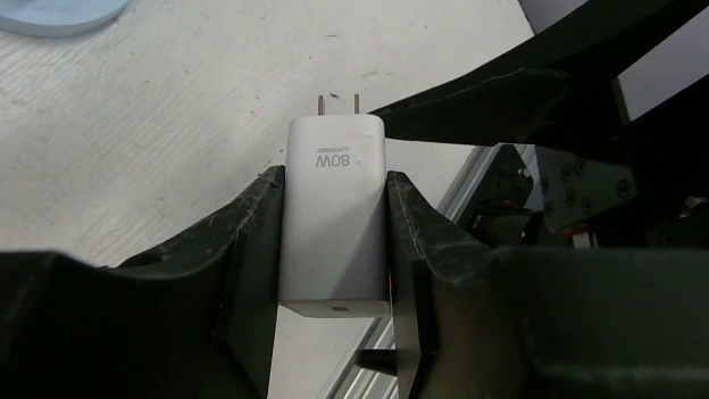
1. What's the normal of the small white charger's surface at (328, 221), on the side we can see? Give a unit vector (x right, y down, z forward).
(-0.08, -0.27, -0.96)
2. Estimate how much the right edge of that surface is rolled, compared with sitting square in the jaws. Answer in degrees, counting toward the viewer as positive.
4
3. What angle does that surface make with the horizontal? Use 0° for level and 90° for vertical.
48 degrees
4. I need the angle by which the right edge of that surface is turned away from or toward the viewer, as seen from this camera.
toward the viewer by 8 degrees
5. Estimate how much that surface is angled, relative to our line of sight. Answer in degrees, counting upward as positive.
13
